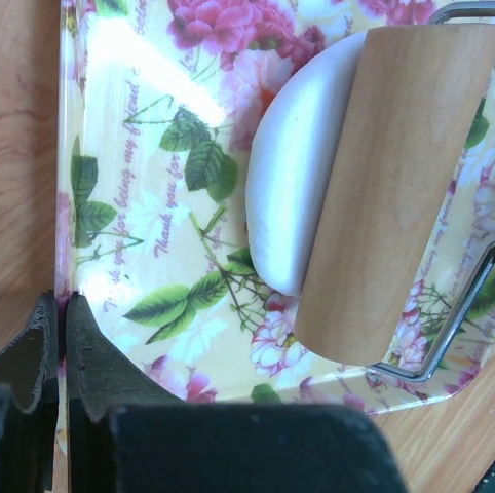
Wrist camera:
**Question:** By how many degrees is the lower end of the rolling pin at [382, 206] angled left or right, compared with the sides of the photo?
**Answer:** 19° left

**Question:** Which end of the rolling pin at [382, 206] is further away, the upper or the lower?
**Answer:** The lower end

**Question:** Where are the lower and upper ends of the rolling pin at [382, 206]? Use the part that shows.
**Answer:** [330, 359] and [444, 24]

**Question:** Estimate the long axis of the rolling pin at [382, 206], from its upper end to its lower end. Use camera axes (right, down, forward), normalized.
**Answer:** x=-0.20, y=0.93, z=0.31

